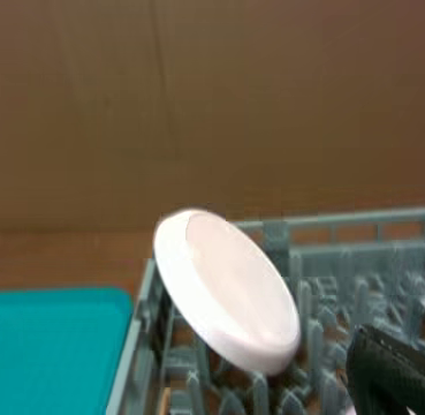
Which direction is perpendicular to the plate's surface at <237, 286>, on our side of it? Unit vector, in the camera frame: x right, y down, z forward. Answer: (0.66, -0.64, -0.39)
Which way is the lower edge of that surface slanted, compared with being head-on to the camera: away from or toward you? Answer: toward
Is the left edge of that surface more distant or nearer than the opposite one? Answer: nearer
